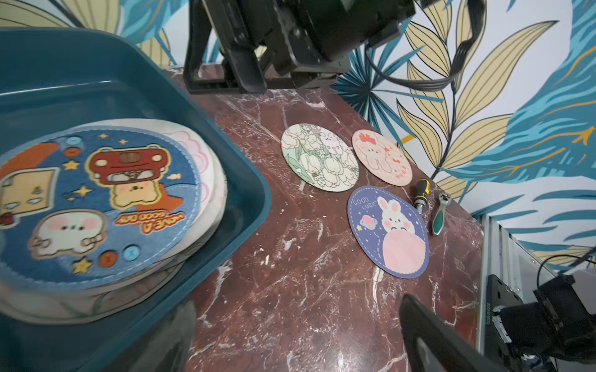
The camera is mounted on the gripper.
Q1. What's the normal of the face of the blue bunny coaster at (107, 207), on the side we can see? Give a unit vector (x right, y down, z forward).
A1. [0.38, -0.53, -0.76]

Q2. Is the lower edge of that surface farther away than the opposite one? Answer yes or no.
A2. no

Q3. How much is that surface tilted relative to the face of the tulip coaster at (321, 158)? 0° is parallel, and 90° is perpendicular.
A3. 3 degrees

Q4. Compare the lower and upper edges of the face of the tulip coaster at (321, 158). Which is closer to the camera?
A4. lower

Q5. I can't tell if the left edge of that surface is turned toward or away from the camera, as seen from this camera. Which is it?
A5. toward

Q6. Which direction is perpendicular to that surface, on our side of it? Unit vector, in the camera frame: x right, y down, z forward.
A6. [0.38, -0.57, -0.73]

